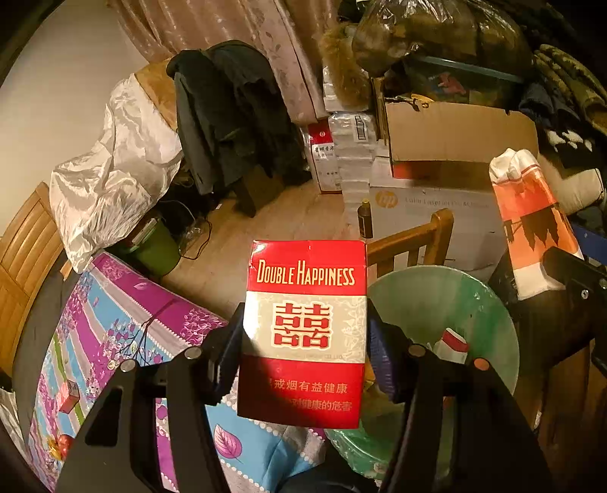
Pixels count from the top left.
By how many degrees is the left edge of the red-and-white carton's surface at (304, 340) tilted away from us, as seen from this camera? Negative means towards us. 7
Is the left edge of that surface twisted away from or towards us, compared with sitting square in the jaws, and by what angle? away by 8°
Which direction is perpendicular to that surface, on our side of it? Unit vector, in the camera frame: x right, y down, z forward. (-0.13, -0.37, -0.92)
